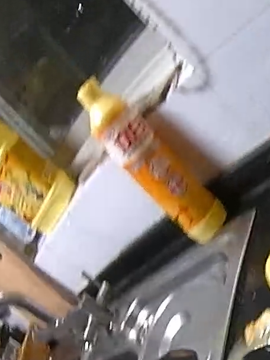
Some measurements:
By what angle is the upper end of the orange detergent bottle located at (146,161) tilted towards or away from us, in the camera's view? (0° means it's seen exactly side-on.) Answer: towards us by 3 degrees
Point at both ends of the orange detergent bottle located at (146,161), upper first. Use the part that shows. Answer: (81,86) and (217,231)
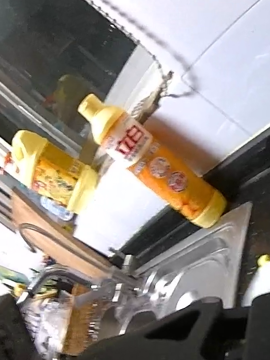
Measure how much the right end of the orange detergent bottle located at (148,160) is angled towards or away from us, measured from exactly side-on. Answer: away from us by 2 degrees
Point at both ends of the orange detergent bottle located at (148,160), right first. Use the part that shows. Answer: (219,218) and (83,100)
